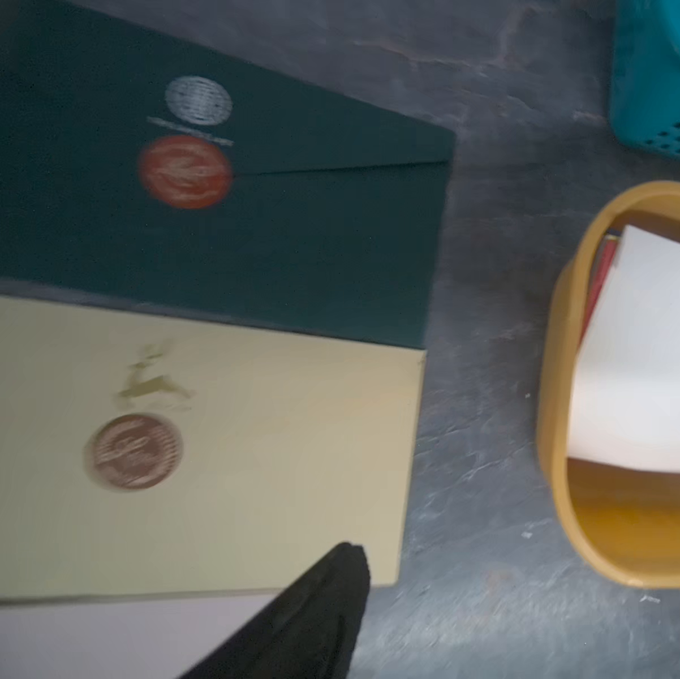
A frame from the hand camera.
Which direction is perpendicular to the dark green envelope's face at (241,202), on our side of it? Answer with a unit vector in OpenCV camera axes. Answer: x=-0.17, y=-0.02, z=-0.99
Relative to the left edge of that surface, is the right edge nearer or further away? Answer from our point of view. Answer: nearer
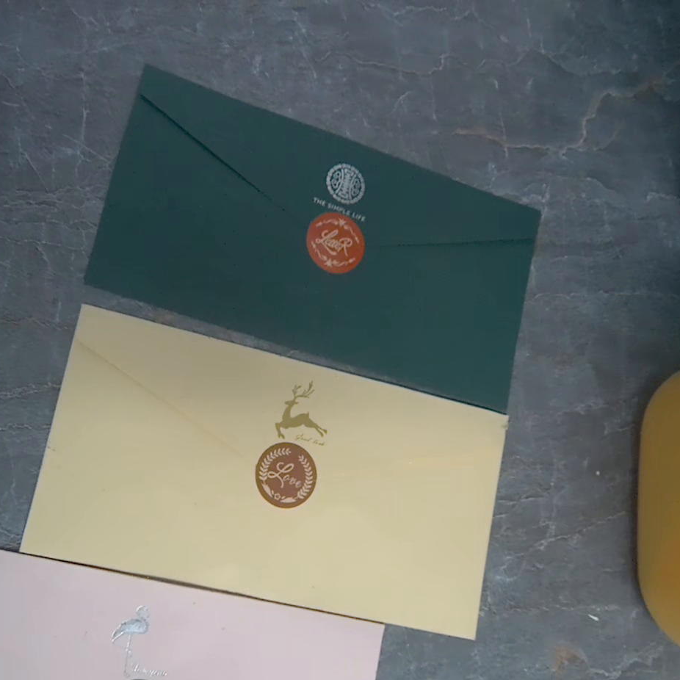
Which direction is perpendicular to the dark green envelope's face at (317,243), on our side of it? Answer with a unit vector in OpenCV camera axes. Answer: x=0.22, y=-0.27, z=-0.94
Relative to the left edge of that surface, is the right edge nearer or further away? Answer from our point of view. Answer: further away
